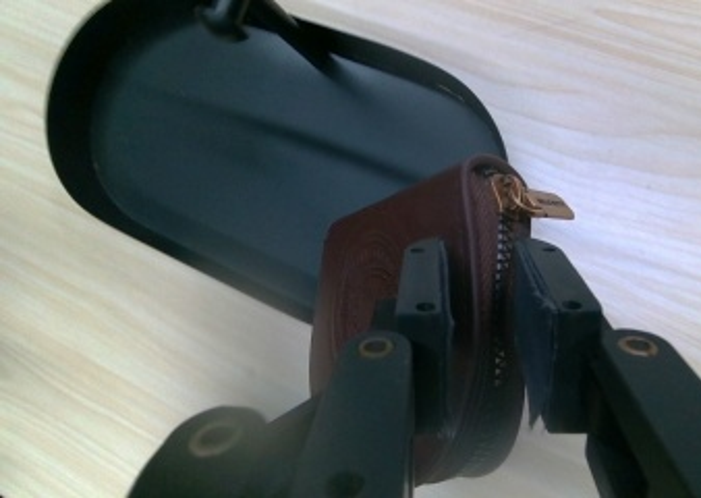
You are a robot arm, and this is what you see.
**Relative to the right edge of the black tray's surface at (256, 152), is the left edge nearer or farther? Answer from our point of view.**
farther

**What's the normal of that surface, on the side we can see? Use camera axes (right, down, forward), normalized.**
[-0.38, -0.04, -0.93]

